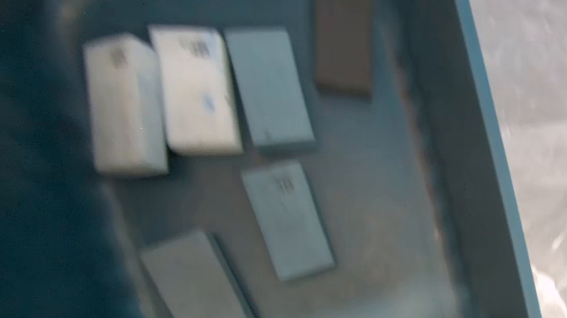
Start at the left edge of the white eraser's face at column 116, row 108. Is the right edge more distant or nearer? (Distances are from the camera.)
nearer
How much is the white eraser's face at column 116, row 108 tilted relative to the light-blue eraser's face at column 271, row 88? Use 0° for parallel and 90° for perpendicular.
21°
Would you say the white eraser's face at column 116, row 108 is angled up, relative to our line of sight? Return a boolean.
true
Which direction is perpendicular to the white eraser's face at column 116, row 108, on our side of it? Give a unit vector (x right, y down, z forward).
(-0.54, -0.24, -0.80)
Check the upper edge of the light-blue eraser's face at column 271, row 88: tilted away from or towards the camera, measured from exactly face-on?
away
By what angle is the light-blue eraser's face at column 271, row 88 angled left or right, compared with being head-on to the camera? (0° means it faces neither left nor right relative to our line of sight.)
left by 13°
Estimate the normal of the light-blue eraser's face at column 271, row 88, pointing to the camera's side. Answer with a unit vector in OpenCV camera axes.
(-0.21, -0.32, -0.92)
